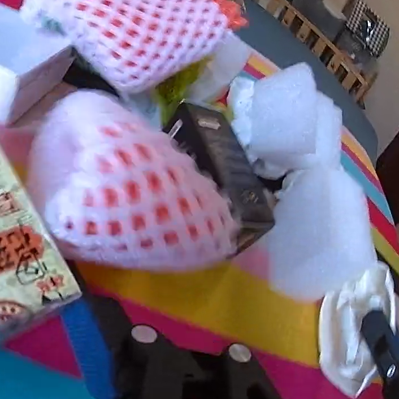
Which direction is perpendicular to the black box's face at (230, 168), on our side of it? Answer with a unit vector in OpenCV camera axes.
(0.59, -0.53, -0.60)
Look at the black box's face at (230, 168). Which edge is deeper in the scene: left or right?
The right edge
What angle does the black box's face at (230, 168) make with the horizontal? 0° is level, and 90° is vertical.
1°
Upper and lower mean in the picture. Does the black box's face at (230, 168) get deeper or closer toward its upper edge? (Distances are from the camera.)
Deeper
